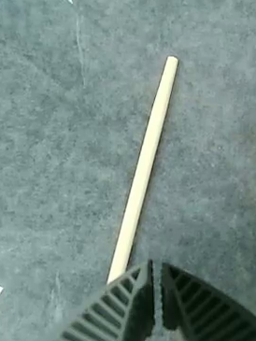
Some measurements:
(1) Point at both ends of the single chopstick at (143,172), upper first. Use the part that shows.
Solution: (173,56) and (113,284)
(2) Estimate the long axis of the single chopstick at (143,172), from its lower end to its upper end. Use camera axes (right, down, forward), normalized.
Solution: x=0.26, y=-0.96, z=0.11
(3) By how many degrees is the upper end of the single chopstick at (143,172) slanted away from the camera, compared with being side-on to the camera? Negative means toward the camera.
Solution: 7
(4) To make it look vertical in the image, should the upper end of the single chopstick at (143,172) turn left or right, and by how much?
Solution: Turn it left by 15 degrees.
